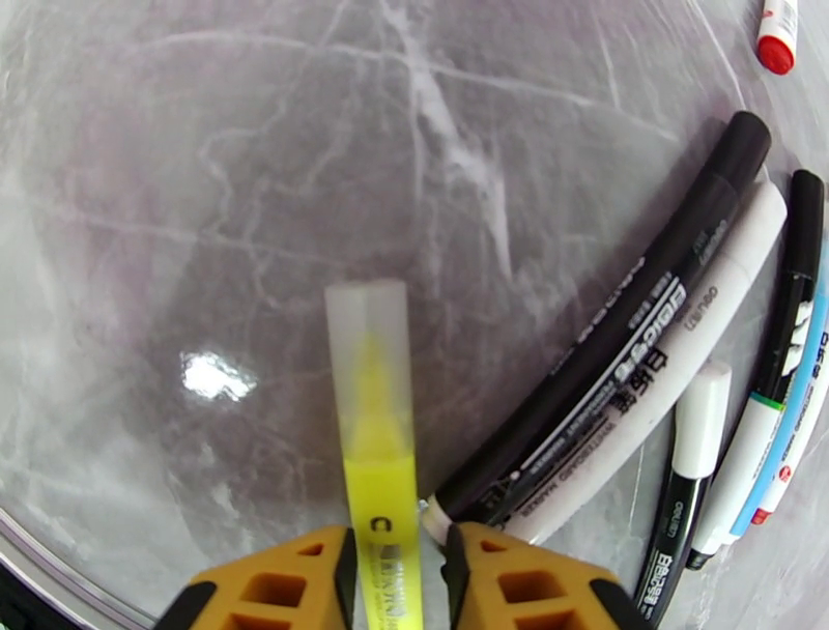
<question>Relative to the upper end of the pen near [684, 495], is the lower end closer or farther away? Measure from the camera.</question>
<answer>Farther away.</answer>
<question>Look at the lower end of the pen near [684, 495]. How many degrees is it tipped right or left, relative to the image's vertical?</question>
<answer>Left by 15°.</answer>
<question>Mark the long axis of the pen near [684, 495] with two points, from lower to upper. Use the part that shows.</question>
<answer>[639, 623] and [708, 360]</answer>
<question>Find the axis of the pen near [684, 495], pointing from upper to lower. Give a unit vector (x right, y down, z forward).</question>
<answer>x=0.10, y=0.97, z=0.21</answer>
